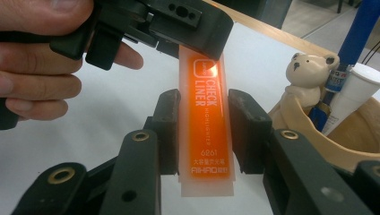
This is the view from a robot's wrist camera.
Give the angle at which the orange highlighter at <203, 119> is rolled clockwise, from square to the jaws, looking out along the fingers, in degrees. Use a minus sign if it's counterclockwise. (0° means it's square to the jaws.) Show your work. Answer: Ends: upper <199, 45>; lower <206, 196>
Axis, lower to upper (right, down, forward): [-0.03, -0.97, 0.25]
Fingers: [-0.01, -0.31, 0.95]
Result: -2
